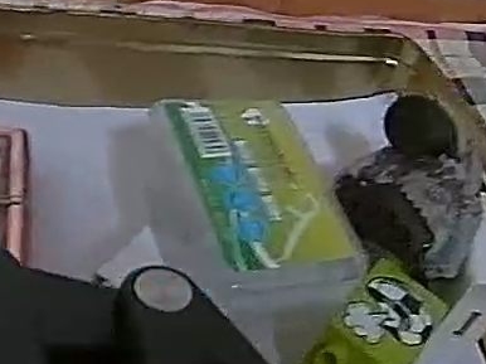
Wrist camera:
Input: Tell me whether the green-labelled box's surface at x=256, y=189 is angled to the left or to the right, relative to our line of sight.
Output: right
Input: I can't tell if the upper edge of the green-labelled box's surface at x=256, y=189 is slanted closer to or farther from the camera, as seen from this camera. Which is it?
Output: farther
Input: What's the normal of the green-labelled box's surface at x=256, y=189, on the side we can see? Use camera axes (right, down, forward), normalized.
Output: x=0.36, y=-0.72, z=-0.60
